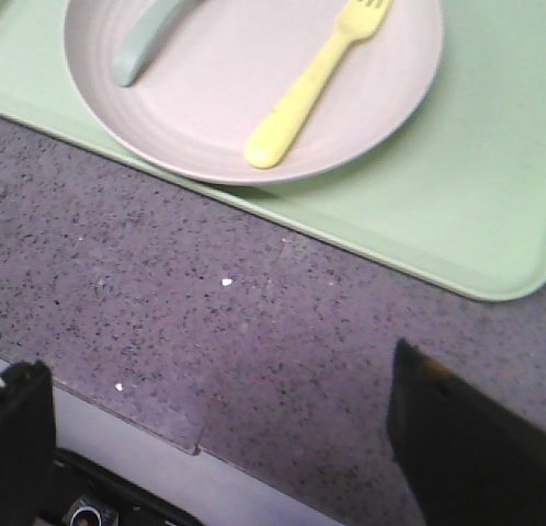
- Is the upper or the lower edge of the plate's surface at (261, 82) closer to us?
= lower
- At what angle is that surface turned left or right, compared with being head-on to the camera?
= right by 1 degree
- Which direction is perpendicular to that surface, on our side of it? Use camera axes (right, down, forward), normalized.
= (0.05, -0.35, -0.93)
